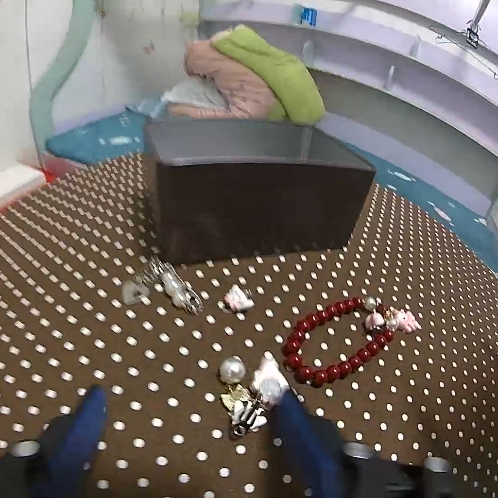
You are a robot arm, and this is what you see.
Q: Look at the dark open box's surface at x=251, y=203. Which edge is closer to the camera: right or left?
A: Left.
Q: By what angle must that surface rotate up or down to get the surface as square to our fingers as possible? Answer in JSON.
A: {"turn": "up", "degrees": 36}
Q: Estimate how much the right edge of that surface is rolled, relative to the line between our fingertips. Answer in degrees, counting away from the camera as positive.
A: 13
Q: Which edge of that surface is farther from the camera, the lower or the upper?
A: Lower.
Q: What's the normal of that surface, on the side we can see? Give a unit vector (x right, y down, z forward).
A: x=0.35, y=0.62, z=-0.70
